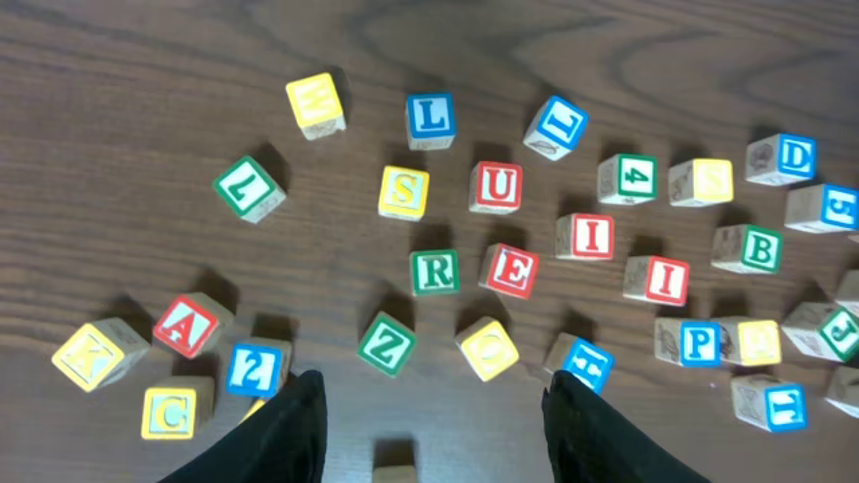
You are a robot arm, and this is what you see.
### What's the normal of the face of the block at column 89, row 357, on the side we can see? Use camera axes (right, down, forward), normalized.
(0.10, -0.07, -0.99)

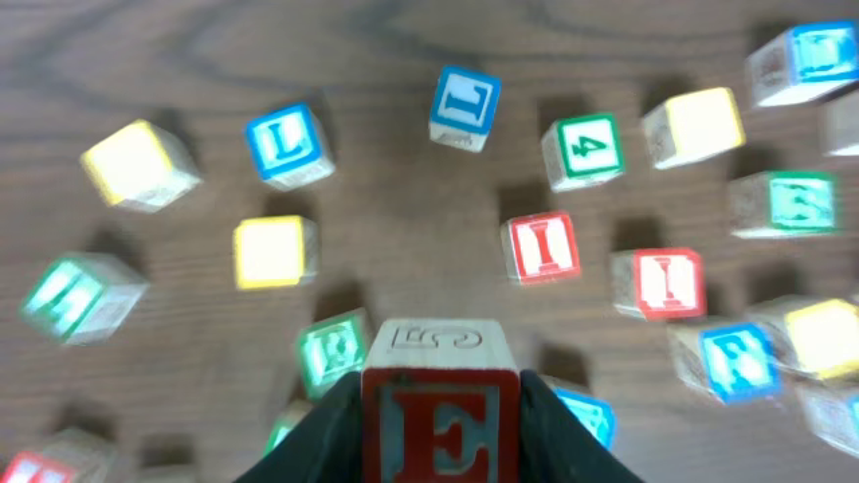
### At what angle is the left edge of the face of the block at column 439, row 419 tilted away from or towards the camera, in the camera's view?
2° away from the camera

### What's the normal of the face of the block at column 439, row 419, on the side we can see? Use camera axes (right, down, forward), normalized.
(-0.06, 0.01, -1.00)

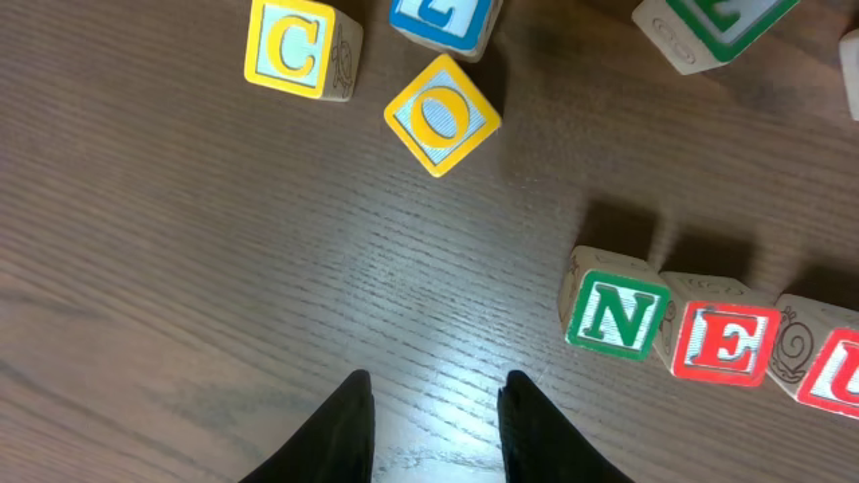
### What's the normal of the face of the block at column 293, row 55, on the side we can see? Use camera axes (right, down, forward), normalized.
(-0.16, 0.27, -0.95)

